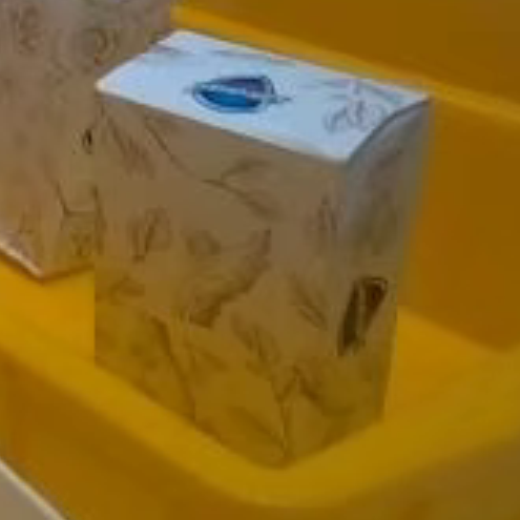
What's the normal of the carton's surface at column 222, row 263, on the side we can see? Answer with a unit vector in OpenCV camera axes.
(-0.53, 0.46, -0.71)
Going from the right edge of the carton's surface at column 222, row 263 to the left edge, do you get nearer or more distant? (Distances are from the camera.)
more distant
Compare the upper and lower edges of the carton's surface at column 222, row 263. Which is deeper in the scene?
the lower edge
